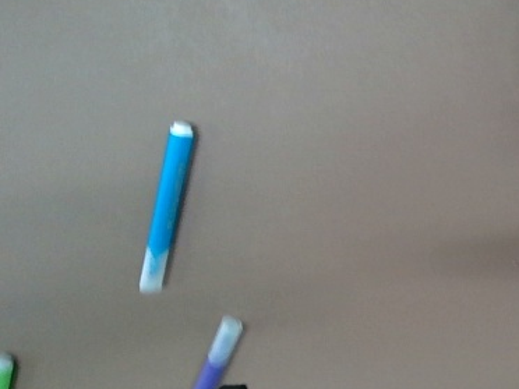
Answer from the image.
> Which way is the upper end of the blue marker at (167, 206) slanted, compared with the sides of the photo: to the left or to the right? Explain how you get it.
Ends: upper (185, 122); lower (149, 292)
Result: to the right
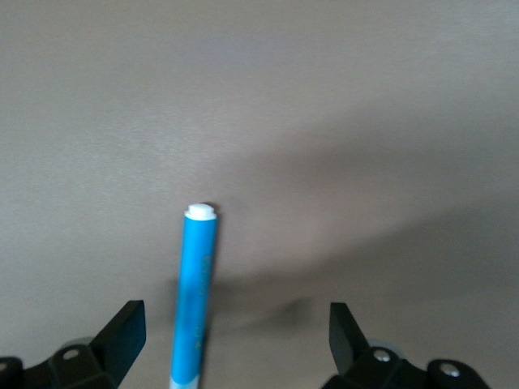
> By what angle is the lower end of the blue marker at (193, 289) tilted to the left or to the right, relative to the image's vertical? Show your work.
Ends: lower (184, 388); upper (201, 203)
Result: 5 degrees to the left
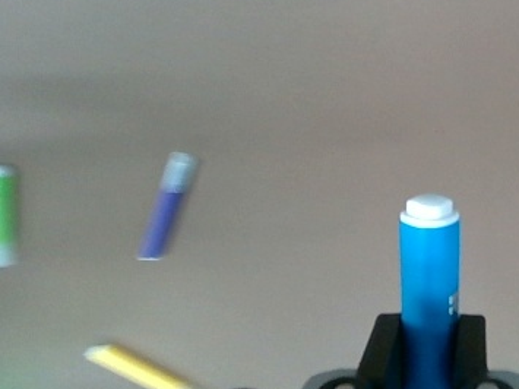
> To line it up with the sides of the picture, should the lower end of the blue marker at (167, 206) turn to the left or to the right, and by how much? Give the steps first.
Ends: lower (149, 261); upper (183, 153)
Result: turn it 18 degrees to the right
